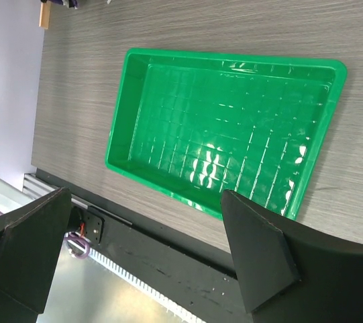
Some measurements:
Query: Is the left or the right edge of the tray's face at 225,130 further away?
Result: The left edge.
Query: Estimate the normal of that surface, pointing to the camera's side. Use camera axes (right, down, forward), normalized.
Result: x=-0.51, y=0.01, z=-0.86
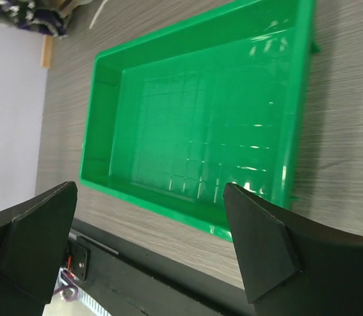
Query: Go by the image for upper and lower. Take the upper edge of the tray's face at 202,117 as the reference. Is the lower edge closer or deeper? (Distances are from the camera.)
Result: Closer.
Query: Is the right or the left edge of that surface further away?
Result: The left edge.
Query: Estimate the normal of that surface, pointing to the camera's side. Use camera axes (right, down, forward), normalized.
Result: x=-0.66, y=-0.09, z=-0.75
